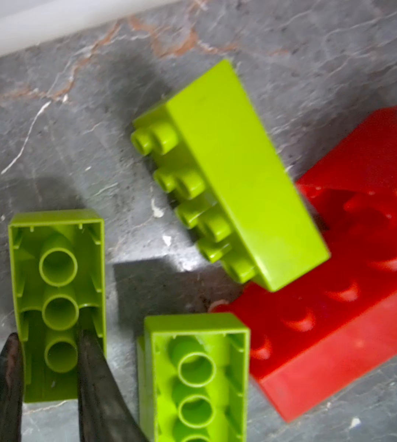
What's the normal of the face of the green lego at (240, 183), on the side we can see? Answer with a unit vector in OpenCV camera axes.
(0.51, 0.17, -0.84)
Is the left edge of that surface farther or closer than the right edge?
closer
